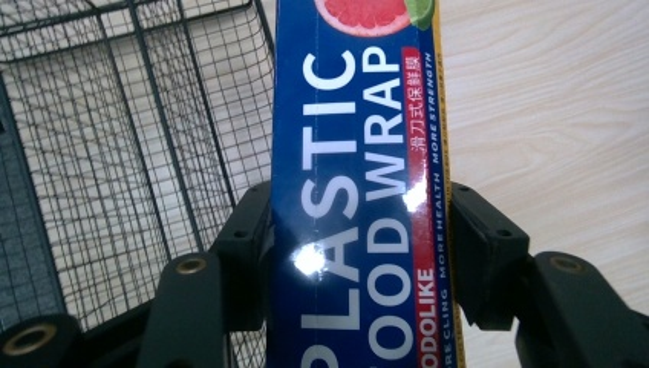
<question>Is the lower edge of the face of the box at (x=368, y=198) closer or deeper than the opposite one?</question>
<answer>closer</answer>
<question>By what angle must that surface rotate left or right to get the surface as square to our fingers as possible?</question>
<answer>turn it right by 6°</answer>
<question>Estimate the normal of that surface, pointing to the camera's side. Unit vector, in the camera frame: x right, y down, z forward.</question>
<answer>[-0.10, -0.19, -0.98]</answer>
